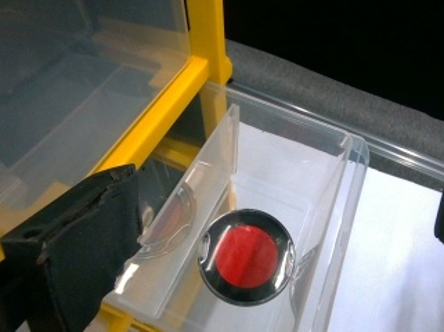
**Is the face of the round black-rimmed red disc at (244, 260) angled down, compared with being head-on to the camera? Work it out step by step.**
Normal (right, down, forward): (-0.06, -0.55, -0.84)
Result: No

